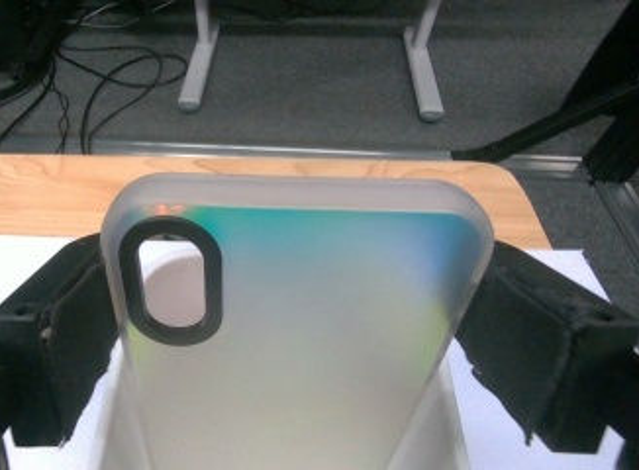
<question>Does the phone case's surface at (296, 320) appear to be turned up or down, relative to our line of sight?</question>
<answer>down</answer>
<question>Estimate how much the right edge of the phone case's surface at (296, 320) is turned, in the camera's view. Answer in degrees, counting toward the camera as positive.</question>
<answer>-7</answer>
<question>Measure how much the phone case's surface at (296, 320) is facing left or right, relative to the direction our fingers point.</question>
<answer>1 deg left</answer>
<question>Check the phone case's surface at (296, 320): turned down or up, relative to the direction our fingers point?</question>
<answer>down</answer>
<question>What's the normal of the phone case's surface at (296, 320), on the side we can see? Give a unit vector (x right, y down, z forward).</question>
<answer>(0.14, 0.50, -0.86)</answer>
